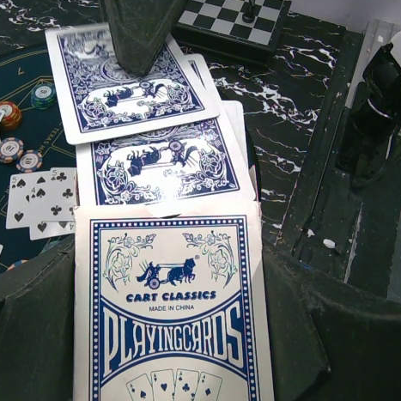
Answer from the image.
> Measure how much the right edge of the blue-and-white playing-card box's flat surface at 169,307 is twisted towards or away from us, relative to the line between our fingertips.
0°
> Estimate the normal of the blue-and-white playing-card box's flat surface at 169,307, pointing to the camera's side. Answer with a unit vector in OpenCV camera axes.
[0.09, -0.25, -0.97]
